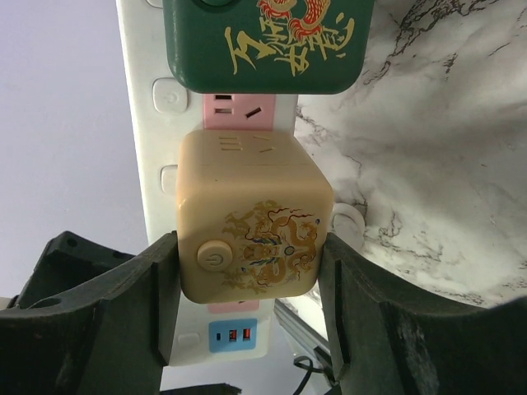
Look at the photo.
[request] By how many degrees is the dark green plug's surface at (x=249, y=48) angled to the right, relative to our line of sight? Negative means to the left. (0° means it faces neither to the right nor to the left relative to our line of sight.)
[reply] 2
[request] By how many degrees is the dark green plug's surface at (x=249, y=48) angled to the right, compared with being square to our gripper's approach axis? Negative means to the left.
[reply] 5
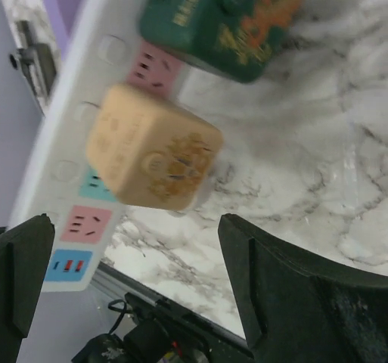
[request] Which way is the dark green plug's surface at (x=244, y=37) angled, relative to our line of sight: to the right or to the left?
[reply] Right
